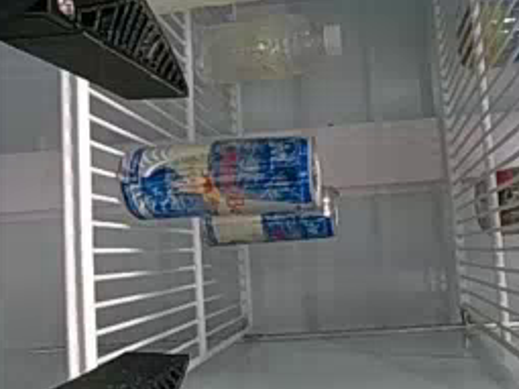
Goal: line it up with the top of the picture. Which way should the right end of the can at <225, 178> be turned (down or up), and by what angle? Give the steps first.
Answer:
Ends: right <320, 173>; left <121, 184>
Result: turn it down by 3°
